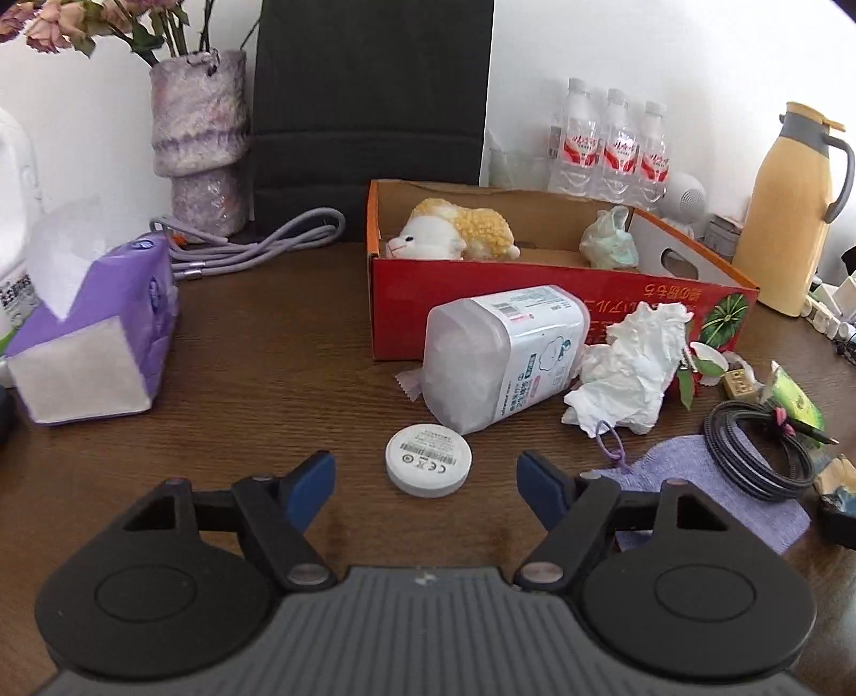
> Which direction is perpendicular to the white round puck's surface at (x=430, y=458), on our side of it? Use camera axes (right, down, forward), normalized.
(0.09, -0.78, -0.62)
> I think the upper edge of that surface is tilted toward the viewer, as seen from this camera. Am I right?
no
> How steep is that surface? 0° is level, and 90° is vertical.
3°
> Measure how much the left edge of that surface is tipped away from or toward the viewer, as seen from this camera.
toward by 6°
